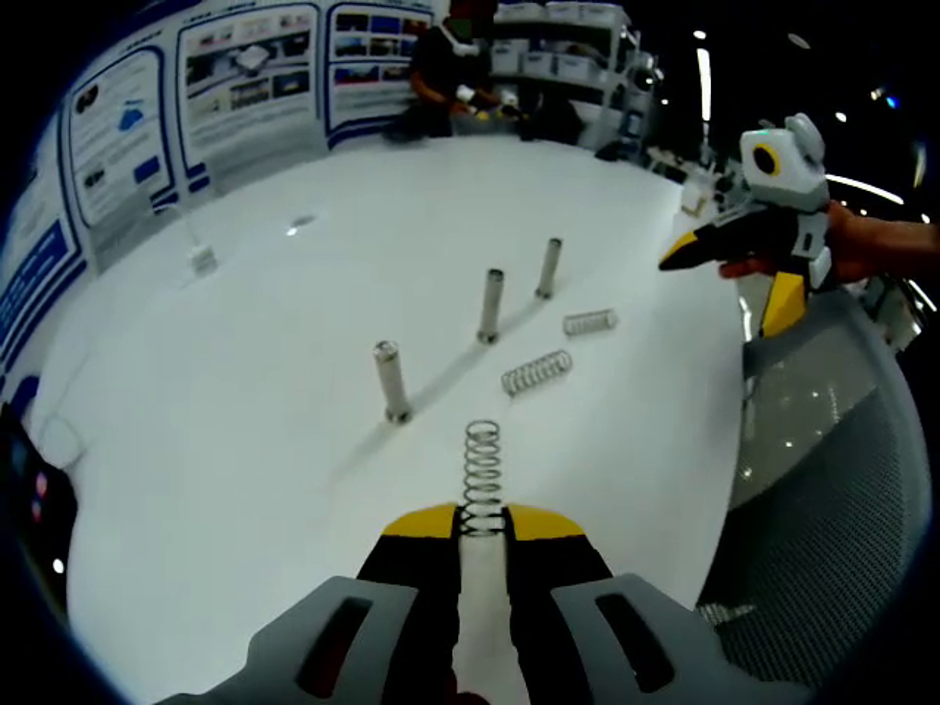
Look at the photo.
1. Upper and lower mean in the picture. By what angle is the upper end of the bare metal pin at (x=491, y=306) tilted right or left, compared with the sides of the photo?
8 degrees right
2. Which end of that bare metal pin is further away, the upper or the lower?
The lower end
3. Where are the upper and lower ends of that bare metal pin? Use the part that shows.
(x=496, y=269) and (x=486, y=343)
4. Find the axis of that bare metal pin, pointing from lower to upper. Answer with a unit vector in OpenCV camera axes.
(0.06, -0.69, -0.72)
